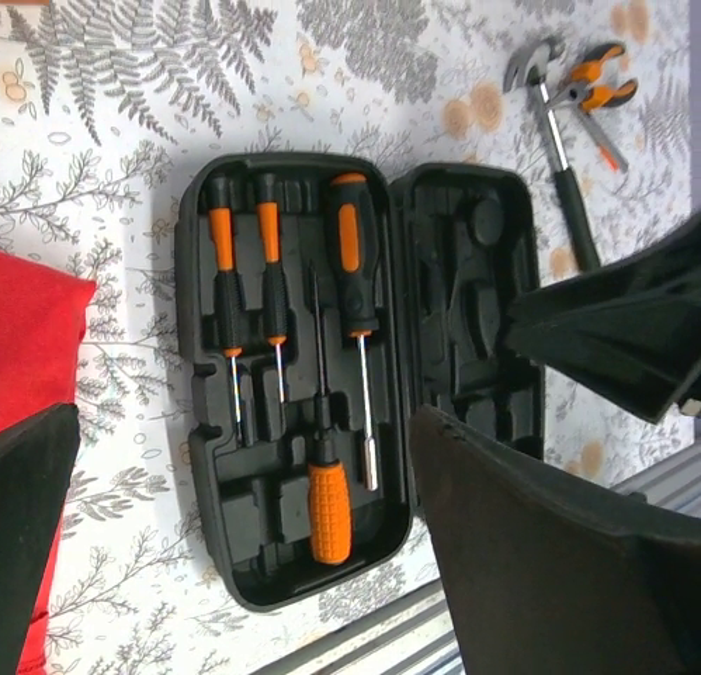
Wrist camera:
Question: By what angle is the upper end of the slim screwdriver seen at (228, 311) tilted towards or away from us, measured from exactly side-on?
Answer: towards us by 3 degrees

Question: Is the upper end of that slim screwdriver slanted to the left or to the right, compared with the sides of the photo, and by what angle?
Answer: to the left by 5 degrees

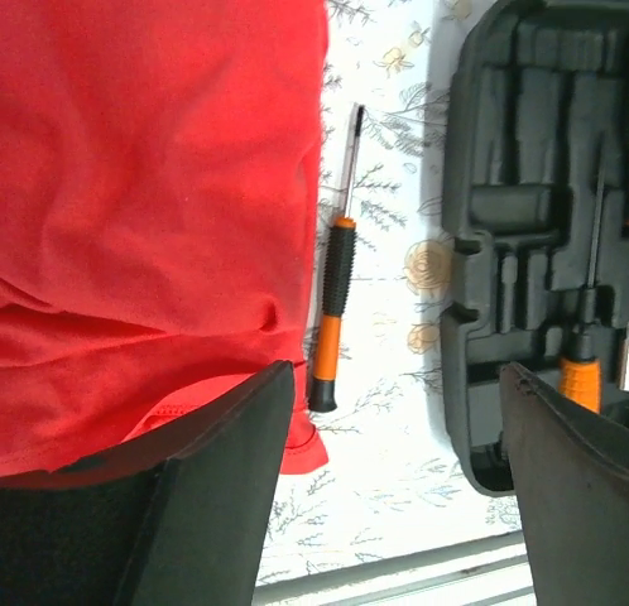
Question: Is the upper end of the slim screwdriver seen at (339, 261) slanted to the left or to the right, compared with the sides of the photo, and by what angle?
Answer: to the right by 8 degrees

